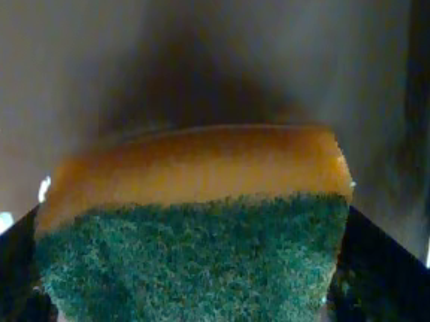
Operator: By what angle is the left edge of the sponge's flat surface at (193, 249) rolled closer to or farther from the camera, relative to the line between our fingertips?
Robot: 0°
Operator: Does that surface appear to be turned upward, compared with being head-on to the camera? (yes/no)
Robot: no
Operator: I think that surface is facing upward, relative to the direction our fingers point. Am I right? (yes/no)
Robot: yes
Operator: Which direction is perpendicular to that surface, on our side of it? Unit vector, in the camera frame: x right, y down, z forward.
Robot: (0.04, 0.38, -0.92)
